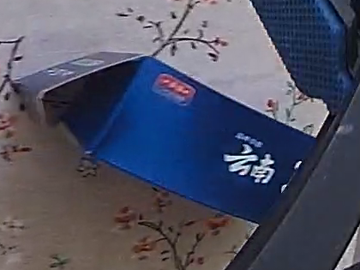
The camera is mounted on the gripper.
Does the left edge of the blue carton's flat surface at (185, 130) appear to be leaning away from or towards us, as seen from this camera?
towards us

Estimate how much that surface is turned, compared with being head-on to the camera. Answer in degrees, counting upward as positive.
-2

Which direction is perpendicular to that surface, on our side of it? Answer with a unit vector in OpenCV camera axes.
x=0.47, y=0.04, z=-0.88

